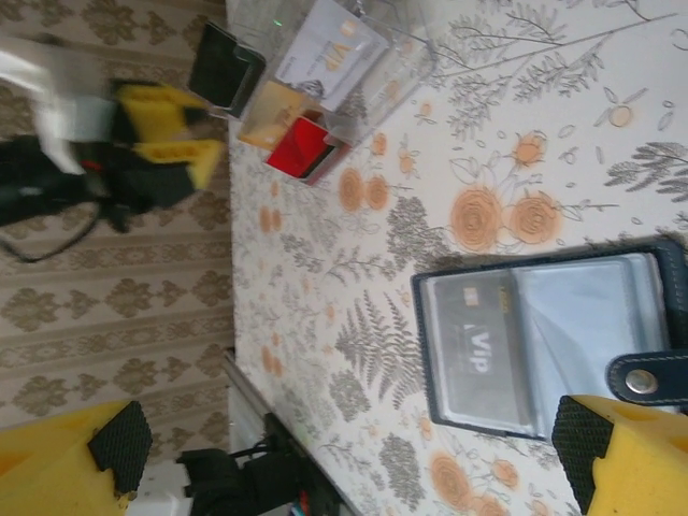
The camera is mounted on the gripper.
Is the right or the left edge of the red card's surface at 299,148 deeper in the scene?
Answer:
Left
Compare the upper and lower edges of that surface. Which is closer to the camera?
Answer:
Upper
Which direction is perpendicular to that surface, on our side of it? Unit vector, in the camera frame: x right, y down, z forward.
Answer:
(-0.28, 0.77, -0.57)
